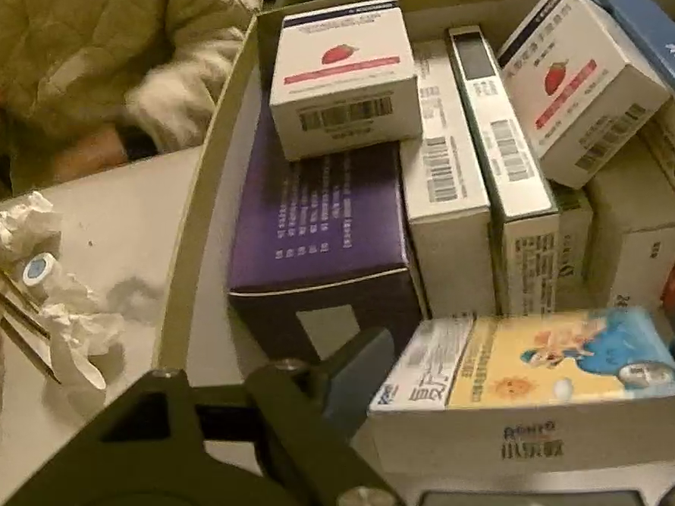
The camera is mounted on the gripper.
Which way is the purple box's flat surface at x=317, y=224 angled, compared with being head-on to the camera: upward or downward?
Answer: Upward.
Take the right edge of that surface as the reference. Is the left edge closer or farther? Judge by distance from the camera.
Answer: Farther.
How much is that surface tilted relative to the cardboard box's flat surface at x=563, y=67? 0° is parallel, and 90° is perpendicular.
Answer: 50°.
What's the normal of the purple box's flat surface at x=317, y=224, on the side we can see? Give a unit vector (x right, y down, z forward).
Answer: (-0.24, -0.61, -0.75)
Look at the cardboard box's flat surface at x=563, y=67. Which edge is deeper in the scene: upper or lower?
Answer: The upper edge.
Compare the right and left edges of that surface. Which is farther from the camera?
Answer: The left edge.
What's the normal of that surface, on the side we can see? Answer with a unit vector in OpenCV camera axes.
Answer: (-0.89, -0.25, -0.37)
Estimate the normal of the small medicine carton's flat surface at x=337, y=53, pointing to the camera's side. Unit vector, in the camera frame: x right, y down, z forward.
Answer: (-0.18, -0.63, -0.76)
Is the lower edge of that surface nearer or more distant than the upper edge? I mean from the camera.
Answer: Nearer.
